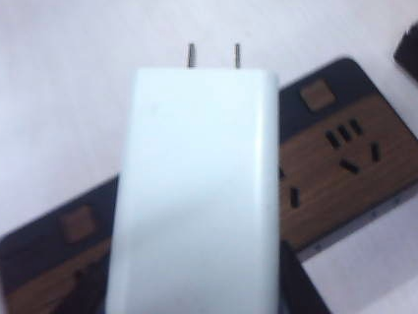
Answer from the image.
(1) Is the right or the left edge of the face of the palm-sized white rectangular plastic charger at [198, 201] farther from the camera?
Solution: the left edge
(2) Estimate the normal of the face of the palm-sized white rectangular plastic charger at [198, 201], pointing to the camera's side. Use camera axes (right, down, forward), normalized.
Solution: x=-0.13, y=-0.21, z=-0.97
